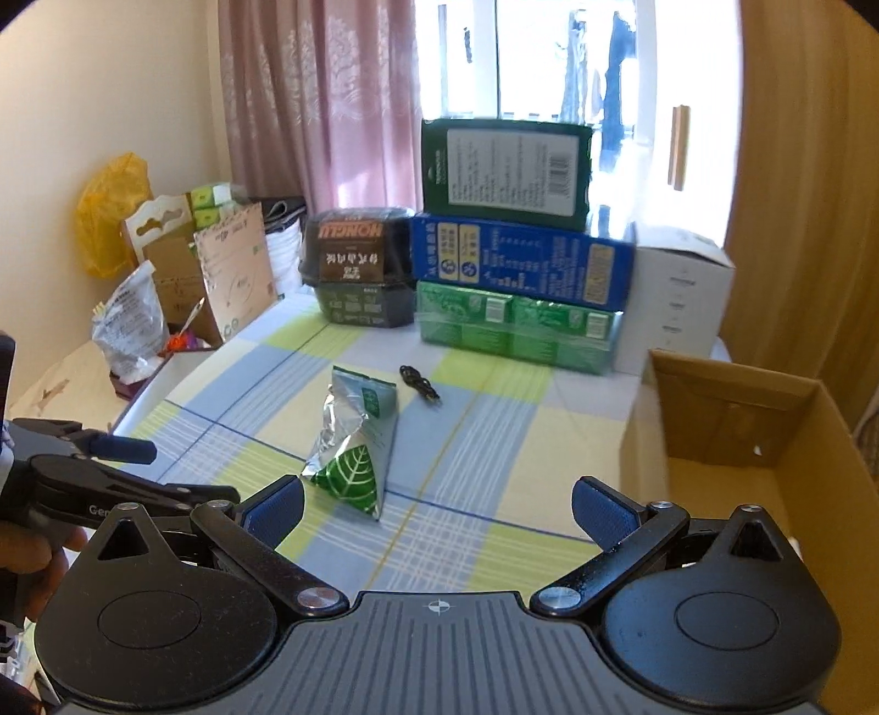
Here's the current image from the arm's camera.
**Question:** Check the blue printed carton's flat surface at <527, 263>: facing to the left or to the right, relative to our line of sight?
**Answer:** Left.

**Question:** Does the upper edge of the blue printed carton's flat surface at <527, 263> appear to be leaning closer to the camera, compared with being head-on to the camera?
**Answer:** Yes.

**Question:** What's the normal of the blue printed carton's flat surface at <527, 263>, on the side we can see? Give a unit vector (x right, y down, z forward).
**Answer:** (-0.38, 0.51, -0.77)

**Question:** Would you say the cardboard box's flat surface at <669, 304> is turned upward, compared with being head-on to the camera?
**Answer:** No.

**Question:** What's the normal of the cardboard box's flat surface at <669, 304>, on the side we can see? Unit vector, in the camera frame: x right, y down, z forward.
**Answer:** (-0.34, 0.53, -0.78)

